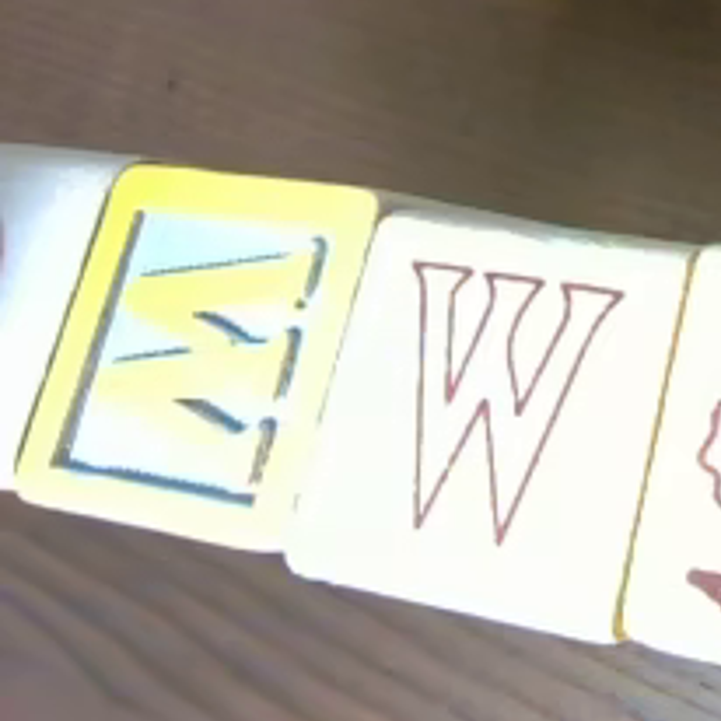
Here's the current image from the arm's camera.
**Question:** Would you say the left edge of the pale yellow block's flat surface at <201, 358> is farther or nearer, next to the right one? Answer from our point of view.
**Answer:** farther

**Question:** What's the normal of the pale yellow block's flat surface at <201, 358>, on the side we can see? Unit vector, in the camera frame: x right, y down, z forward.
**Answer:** x=-0.73, y=-0.05, z=-0.69

